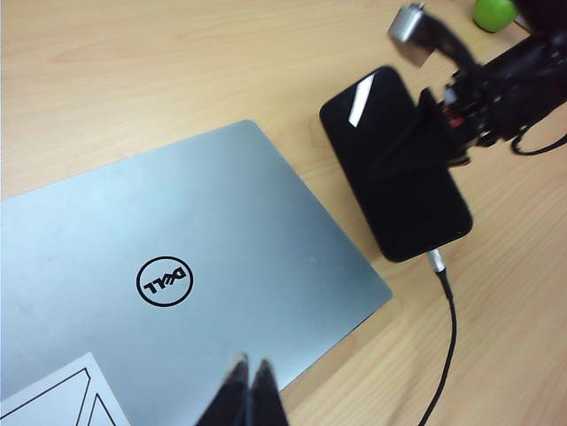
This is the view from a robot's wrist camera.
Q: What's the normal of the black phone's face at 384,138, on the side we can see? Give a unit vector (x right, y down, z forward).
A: [-0.56, -0.06, -0.82]
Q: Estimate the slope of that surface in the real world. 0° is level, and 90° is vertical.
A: 58 deg
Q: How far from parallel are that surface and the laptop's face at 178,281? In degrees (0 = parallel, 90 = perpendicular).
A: 58 deg
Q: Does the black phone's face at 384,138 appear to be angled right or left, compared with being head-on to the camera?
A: Left
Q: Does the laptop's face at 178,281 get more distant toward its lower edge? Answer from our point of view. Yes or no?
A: No
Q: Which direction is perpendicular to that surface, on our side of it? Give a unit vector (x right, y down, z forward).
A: [0.30, -0.52, -0.80]
